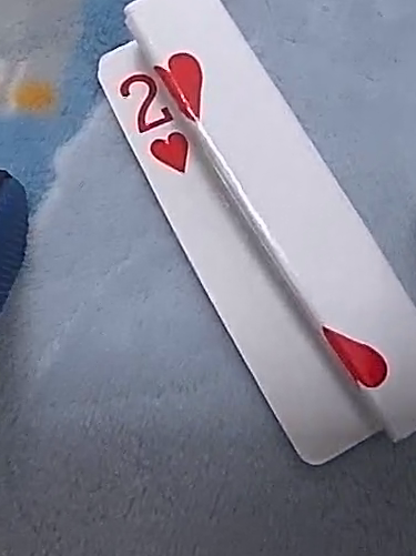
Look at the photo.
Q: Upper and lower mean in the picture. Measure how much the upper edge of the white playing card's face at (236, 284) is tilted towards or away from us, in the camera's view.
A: 8° away
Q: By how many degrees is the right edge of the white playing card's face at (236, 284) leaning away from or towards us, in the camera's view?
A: 6° away
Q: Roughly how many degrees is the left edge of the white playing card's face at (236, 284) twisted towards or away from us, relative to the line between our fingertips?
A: 4° towards
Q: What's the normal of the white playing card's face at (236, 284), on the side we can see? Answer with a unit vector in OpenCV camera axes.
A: [0.06, -0.14, -0.99]
